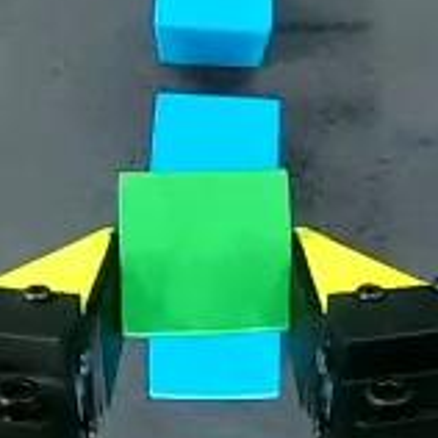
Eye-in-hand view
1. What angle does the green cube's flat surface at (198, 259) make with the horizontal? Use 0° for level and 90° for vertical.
1°
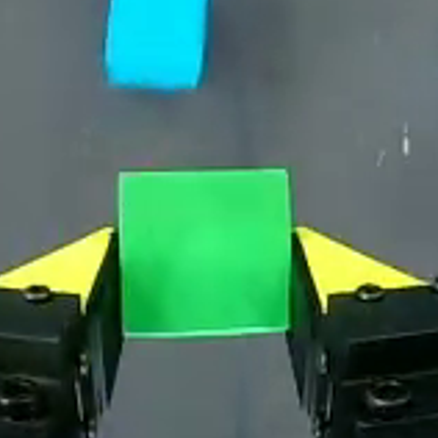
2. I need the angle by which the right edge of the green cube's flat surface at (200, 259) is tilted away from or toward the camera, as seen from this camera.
0°
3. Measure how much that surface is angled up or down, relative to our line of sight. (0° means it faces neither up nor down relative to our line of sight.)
up by 5°
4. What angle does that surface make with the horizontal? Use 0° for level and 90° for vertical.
6°
